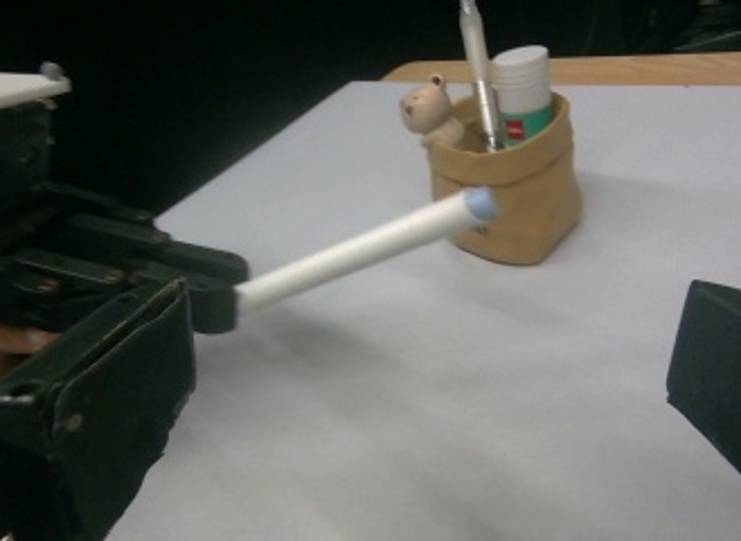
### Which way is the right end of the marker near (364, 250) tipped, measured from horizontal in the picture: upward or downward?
upward

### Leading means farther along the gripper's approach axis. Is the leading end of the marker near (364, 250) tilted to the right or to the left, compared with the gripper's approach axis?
to the left

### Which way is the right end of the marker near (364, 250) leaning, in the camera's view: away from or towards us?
towards us

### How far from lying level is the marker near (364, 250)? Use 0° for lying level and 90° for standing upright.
10°

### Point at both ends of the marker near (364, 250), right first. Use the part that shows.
(493, 199) and (234, 302)

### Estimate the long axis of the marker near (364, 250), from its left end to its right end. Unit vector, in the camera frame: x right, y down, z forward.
[0.85, -0.32, -0.41]

